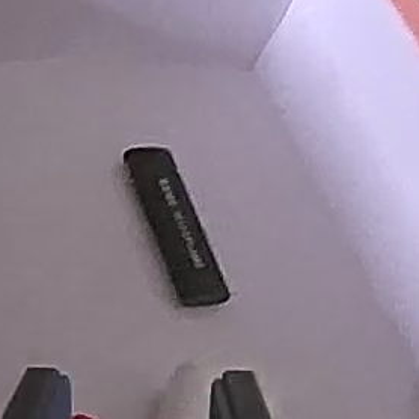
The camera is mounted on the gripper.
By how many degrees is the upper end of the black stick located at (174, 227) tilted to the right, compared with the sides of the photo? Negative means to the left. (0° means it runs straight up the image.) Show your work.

Ends: upper (139, 143); lower (209, 310)
Result: -23

